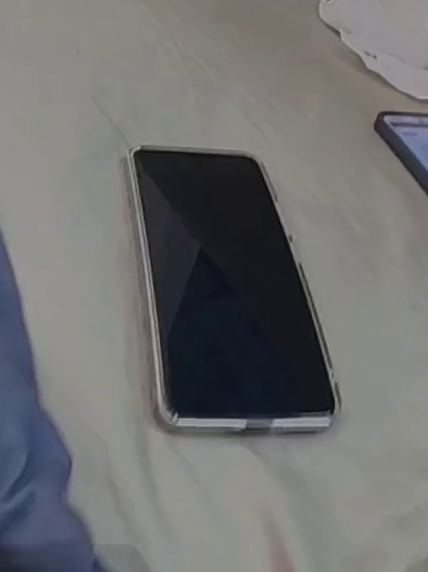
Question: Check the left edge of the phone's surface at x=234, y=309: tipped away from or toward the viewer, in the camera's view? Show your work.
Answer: Normal (right, down, forward): x=0.23, y=-0.66, z=-0.72
Result: toward the viewer

